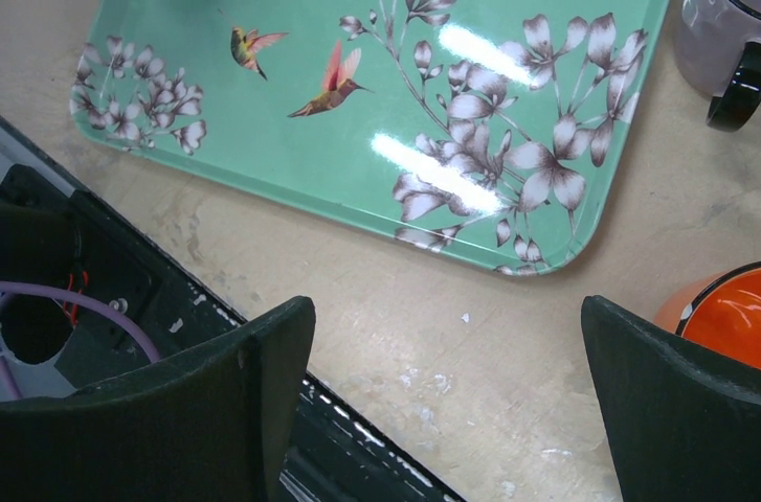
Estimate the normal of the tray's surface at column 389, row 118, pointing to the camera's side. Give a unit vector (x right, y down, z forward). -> (-0.40, -0.10, -0.91)
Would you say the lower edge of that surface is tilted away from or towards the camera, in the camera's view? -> Towards the camera
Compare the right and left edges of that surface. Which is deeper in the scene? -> The left edge
